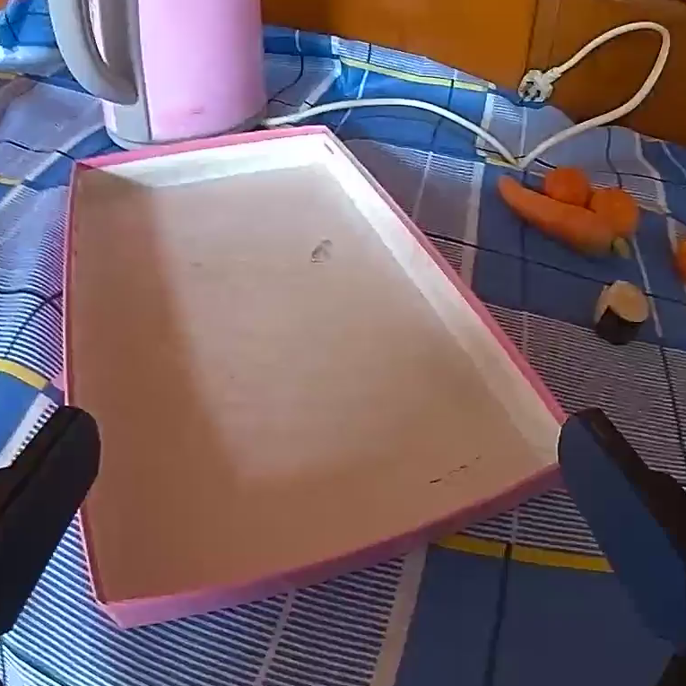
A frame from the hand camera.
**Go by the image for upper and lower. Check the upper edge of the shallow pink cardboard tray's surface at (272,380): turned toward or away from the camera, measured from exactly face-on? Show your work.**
Normal (right, down, forward): x=0.08, y=-0.68, z=-0.73
Result: away

